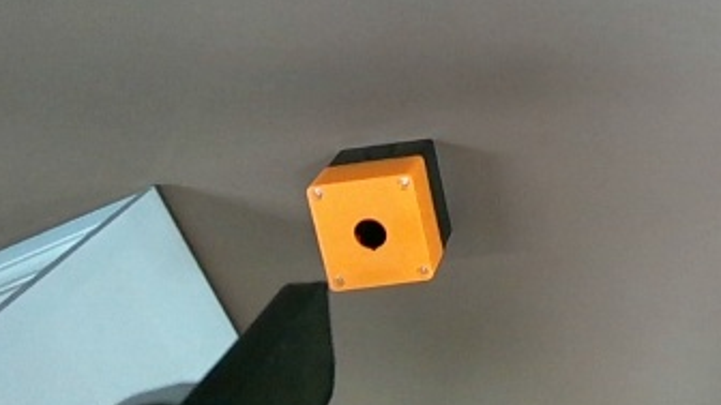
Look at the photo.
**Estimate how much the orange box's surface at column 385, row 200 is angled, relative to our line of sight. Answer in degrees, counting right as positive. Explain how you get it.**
Normal (right, down, forward): (-0.27, 0.42, -0.87)
Result: -16

